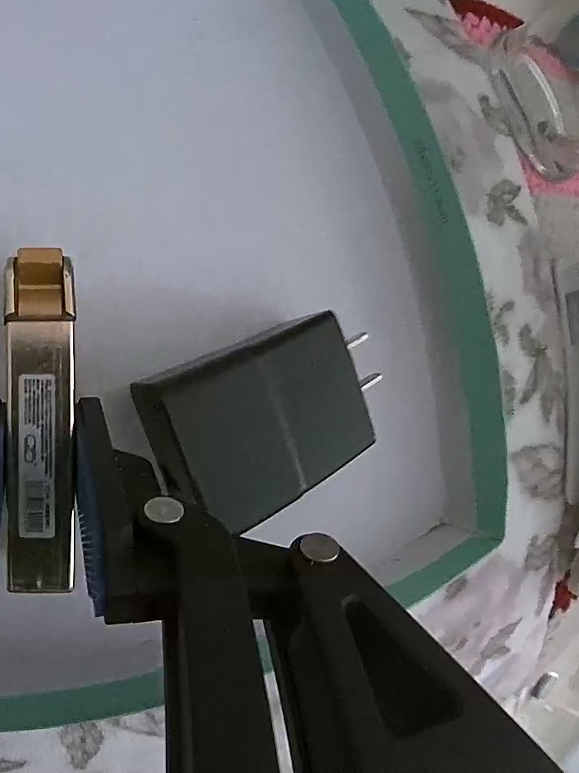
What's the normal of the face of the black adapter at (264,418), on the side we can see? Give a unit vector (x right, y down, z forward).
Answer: [0.52, -0.02, -0.85]
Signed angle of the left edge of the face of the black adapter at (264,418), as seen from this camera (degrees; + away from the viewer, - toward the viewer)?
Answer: -29
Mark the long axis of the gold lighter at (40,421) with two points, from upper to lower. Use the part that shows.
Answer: (40,248) and (39,592)
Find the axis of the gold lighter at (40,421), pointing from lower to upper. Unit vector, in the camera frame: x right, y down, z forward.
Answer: [-0.04, -1.00, -0.03]
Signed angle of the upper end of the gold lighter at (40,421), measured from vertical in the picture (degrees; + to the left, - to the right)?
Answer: 0
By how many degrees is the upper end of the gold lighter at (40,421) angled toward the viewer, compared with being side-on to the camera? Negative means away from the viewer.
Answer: 5
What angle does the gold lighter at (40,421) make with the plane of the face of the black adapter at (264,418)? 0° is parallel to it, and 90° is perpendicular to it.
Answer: 1 degree
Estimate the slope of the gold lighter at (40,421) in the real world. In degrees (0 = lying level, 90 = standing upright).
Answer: 0 degrees
